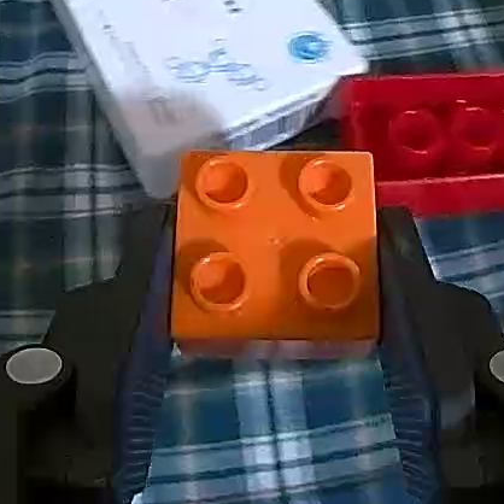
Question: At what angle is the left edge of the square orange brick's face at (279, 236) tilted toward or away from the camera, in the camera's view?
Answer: away by 2°

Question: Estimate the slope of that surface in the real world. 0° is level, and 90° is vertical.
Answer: 9°

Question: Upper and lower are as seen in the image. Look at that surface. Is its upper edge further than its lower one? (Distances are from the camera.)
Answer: yep

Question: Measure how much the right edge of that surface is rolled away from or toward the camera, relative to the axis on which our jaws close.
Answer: toward by 3°

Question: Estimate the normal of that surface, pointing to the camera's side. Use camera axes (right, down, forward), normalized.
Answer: (-0.06, -0.27, -0.96)

